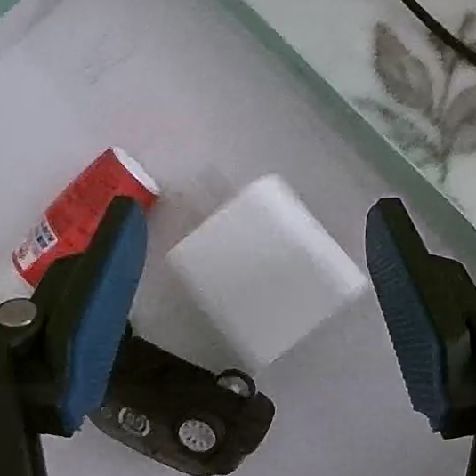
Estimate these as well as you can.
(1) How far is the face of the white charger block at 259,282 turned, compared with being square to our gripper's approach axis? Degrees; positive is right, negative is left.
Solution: -12
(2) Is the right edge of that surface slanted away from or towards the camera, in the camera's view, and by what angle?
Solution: Towards by 9°
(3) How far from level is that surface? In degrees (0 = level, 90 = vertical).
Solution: 4°
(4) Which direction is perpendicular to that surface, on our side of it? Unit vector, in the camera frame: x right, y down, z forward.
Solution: x=-0.19, y=-0.03, z=-0.98
